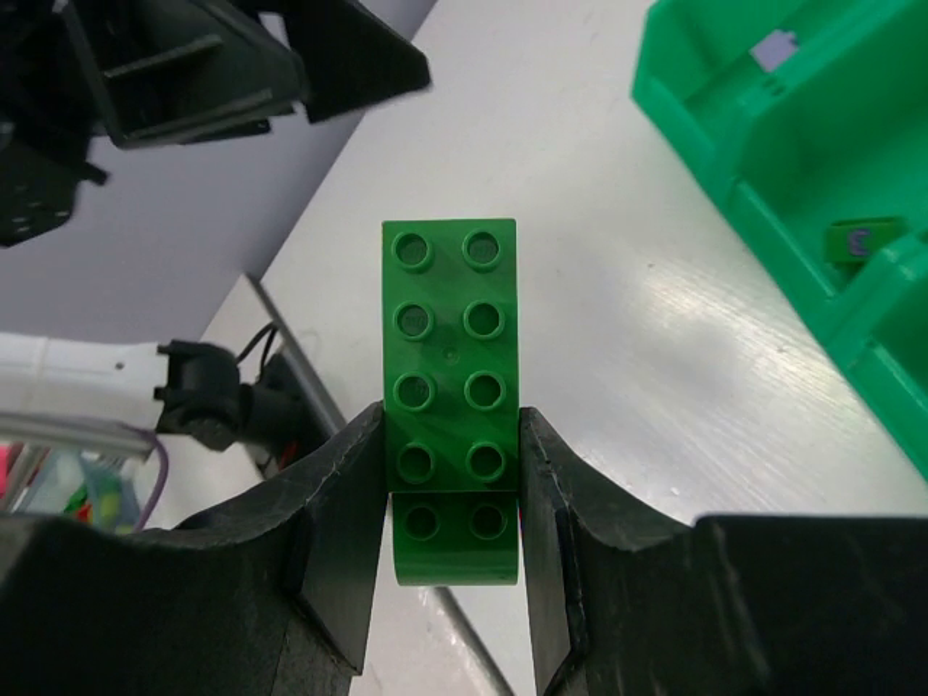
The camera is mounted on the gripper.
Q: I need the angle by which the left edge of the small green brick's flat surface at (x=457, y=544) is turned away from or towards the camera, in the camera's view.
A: 4 degrees away.
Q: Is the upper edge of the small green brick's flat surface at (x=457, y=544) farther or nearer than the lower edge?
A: Nearer.
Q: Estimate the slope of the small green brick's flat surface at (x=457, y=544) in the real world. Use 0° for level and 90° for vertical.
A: 47 degrees.
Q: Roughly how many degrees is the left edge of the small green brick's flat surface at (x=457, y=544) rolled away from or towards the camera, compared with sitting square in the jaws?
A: 1 degree away.
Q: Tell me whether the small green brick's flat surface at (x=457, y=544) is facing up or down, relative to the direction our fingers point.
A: Up.
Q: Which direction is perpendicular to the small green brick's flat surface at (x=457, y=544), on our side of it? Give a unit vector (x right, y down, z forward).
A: x=-0.05, y=0.13, z=-0.99
